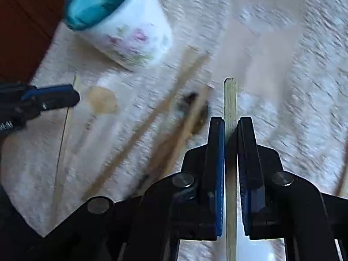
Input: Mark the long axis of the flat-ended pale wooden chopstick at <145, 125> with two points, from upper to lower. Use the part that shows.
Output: <206, 51> and <86, 199>
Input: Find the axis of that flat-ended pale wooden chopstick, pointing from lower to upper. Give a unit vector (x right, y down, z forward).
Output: (0.62, -0.78, -0.01)
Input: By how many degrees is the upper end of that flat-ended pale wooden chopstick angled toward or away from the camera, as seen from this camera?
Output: Toward by 4°
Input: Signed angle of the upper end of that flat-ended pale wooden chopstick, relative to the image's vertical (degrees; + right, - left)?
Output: 39
